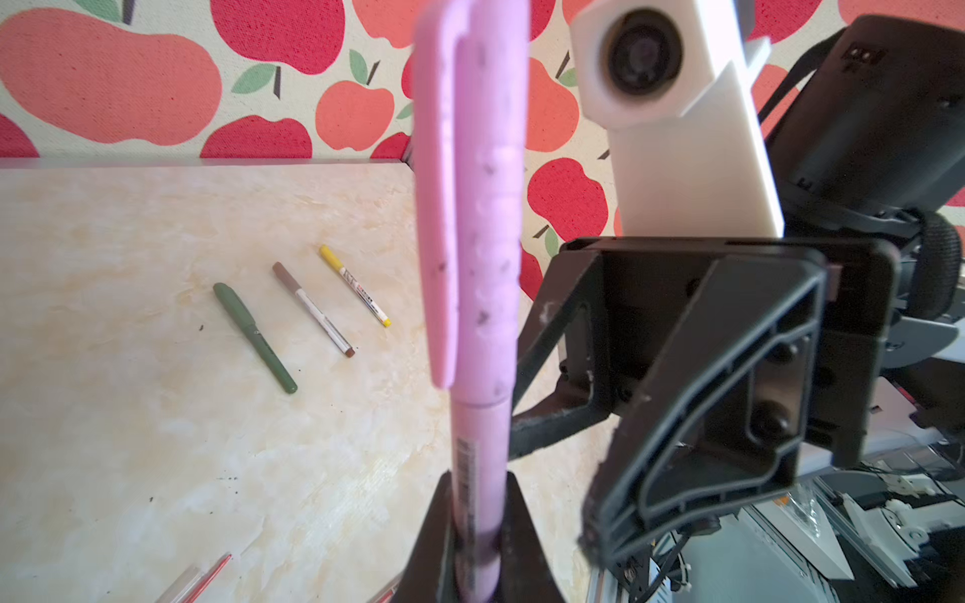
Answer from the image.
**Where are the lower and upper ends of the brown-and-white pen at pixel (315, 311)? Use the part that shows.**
(353, 355) and (274, 264)

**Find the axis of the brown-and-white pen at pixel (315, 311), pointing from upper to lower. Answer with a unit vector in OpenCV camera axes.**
x=0.70, y=0.72, z=-0.05

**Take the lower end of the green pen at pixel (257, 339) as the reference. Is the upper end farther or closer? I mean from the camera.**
Farther.

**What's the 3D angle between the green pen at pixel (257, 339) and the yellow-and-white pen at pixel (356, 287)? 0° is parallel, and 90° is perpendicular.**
4 deg.

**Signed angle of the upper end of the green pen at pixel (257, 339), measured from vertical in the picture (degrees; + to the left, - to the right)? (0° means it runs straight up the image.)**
35

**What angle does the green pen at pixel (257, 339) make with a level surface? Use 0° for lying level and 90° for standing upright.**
2 deg.

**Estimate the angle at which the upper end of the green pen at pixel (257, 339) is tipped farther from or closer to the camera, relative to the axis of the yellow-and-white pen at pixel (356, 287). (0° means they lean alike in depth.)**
2 deg farther.

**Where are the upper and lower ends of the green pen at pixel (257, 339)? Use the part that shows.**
(217, 282) and (293, 392)

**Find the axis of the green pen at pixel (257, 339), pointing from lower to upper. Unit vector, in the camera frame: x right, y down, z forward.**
x=-0.66, y=-0.74, z=0.12

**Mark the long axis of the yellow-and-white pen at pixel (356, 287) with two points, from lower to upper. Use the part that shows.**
(389, 325) and (320, 246)

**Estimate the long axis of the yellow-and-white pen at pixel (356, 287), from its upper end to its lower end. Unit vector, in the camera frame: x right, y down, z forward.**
x=0.70, y=0.72, z=-0.06

